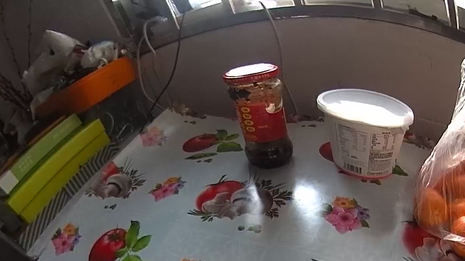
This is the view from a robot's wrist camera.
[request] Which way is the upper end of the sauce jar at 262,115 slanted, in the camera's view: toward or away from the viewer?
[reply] Toward the viewer
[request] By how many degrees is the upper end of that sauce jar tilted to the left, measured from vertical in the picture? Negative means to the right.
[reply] 10
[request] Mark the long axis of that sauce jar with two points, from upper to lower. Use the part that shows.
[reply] 252,64 and 270,168
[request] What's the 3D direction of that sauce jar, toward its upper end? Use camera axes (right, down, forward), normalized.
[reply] (-0.20, -0.90, -0.38)
